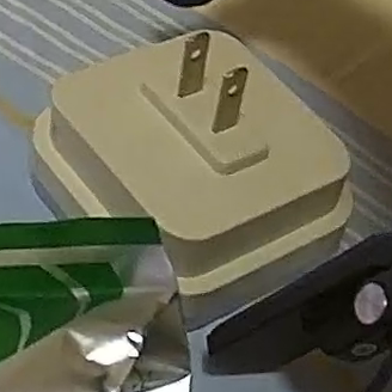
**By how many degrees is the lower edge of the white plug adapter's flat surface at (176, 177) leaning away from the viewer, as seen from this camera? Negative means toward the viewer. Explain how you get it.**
Normal (right, down, forward): x=0.19, y=-0.61, z=-0.77
Result: -39

